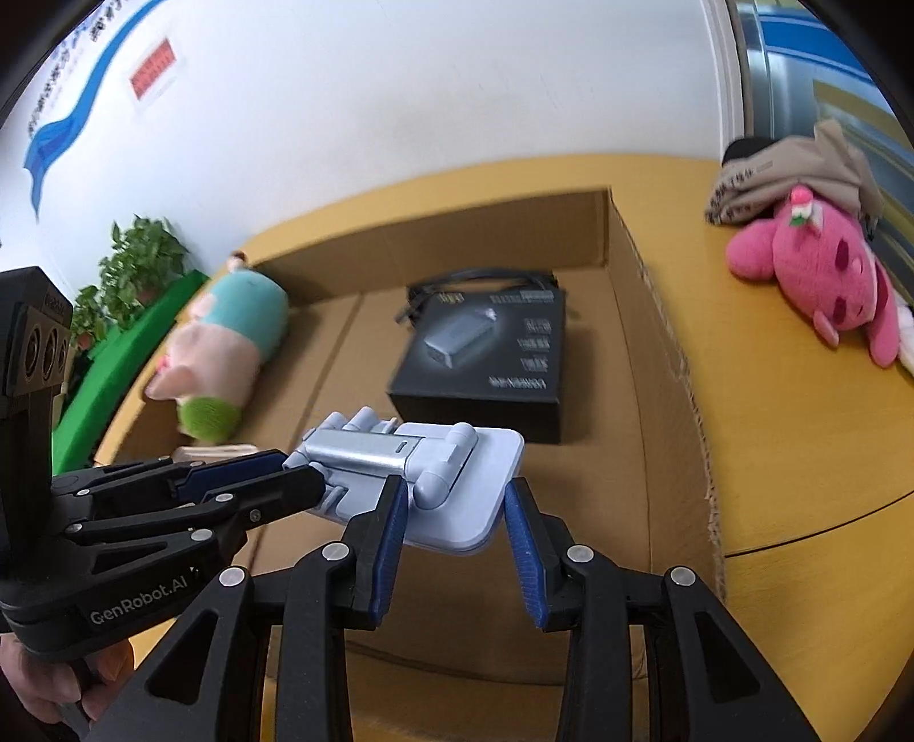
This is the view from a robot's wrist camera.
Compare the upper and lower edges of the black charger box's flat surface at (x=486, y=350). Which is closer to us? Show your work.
Normal (right, down, forward): x=-0.25, y=-0.64, z=-0.72
Result: the lower edge
